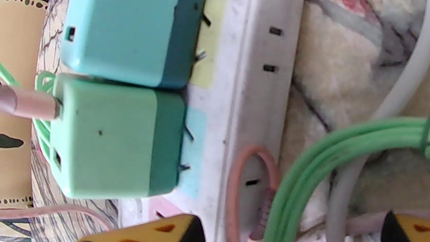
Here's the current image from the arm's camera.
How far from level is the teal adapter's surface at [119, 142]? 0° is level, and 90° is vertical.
85°
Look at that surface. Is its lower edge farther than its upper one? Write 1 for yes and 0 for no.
1
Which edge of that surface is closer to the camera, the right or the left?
Left
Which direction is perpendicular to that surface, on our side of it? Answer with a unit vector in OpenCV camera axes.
(0.58, 0.23, -0.78)
